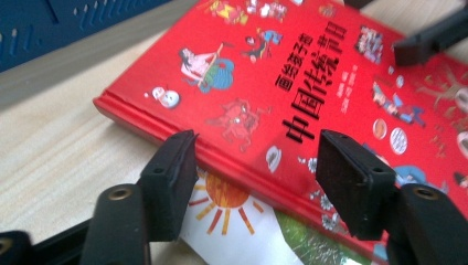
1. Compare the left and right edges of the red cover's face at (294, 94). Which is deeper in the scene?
the right edge
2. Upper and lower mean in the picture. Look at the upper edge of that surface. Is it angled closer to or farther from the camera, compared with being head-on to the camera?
farther from the camera
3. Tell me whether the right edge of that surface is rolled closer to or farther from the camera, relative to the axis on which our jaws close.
farther from the camera
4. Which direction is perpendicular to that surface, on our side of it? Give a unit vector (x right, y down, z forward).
x=0.17, y=-0.46, z=-0.87
